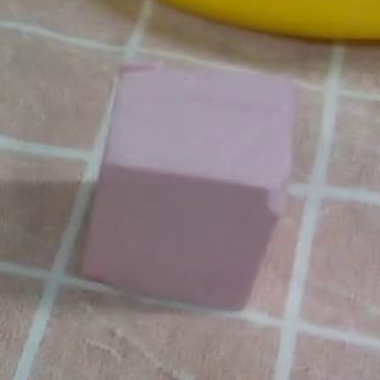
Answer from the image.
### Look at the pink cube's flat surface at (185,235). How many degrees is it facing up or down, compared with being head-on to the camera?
Down by 43 degrees.

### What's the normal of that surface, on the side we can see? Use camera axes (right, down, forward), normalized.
(-0.09, 0.66, -0.75)

